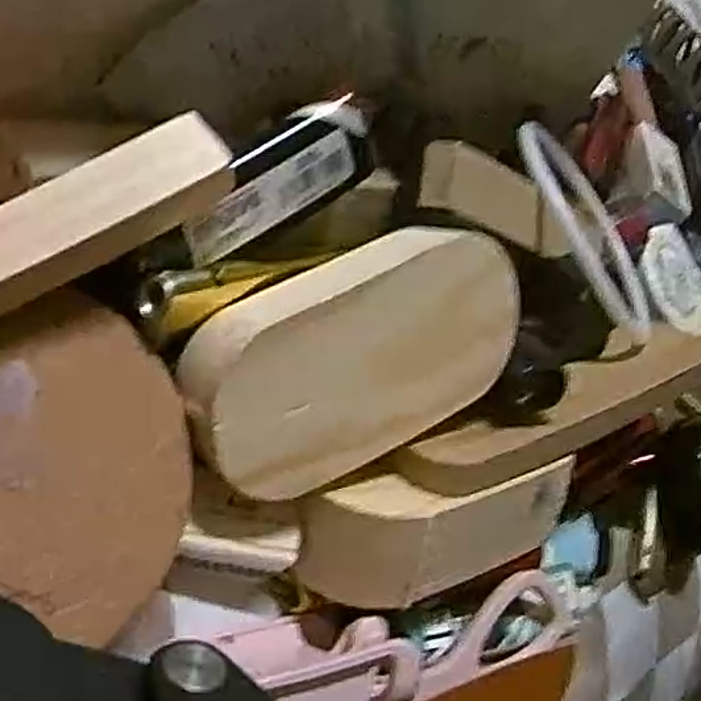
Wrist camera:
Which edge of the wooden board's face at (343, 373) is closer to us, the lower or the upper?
the upper edge

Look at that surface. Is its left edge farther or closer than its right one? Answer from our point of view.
closer

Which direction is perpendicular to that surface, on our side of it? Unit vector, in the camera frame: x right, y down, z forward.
(0.52, 0.21, -0.83)

